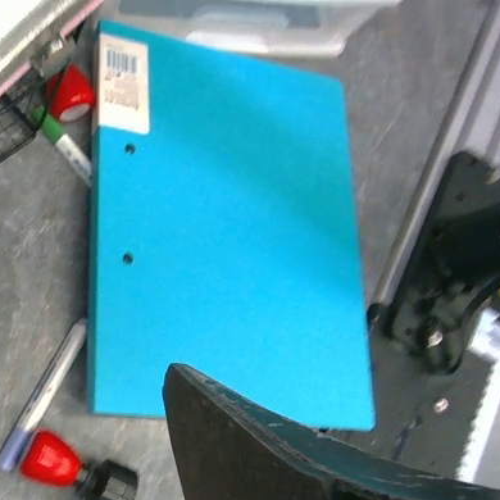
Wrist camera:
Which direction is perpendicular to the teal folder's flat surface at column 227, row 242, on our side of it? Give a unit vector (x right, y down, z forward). [0.61, -0.28, -0.74]
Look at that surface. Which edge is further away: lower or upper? Upper.
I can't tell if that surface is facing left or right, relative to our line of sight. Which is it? Right.
